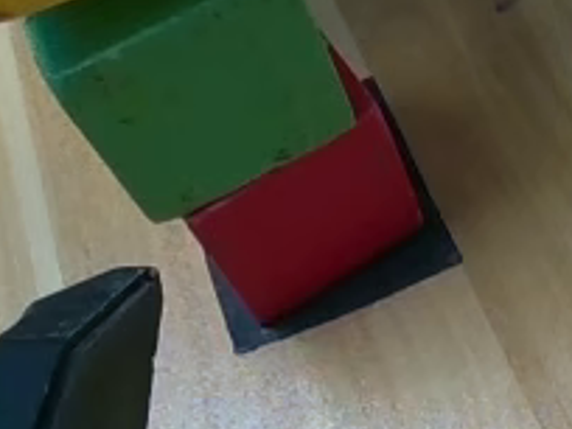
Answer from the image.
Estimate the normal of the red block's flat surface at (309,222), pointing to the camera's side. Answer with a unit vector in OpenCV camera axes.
x=0.37, y=0.64, z=-0.68

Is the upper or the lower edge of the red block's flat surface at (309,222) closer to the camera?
Upper

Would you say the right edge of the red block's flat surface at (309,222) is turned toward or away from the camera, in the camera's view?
Away

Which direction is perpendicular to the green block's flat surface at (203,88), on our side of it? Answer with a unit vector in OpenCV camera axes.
x=0.31, y=0.67, z=-0.67

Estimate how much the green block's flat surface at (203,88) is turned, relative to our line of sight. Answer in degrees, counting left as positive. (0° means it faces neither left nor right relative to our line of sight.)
-19

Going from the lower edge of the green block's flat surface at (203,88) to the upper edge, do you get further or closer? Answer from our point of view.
Closer

